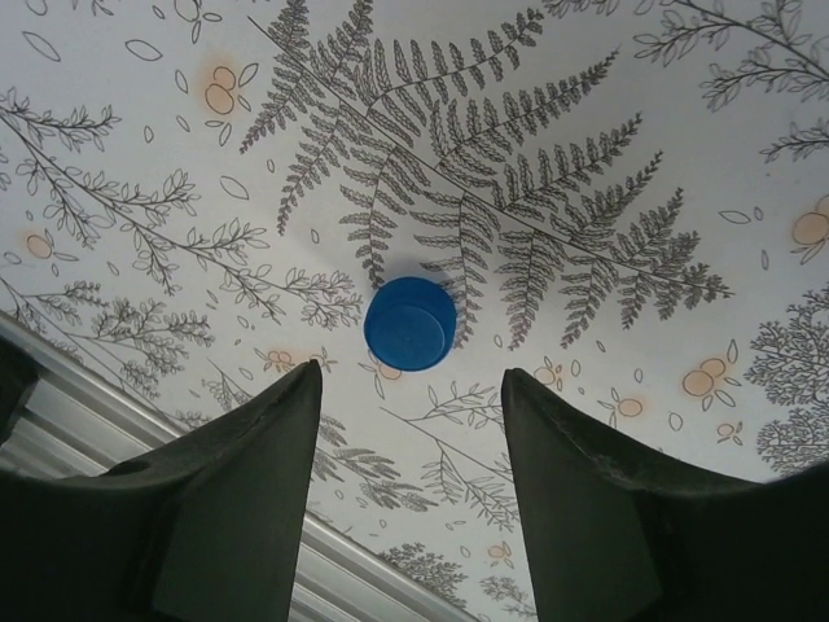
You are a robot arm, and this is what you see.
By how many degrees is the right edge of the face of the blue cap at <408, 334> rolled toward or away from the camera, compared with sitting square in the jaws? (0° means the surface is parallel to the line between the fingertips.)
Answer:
toward by 7°
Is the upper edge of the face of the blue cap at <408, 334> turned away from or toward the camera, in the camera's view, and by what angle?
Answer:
toward by 27°
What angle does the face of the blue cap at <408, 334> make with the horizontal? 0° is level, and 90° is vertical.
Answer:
4°
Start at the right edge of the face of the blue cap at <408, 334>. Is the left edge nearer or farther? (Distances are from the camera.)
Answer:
farther
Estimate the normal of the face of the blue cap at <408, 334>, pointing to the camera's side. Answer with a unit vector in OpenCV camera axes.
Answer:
(-0.13, 0.41, -0.90)
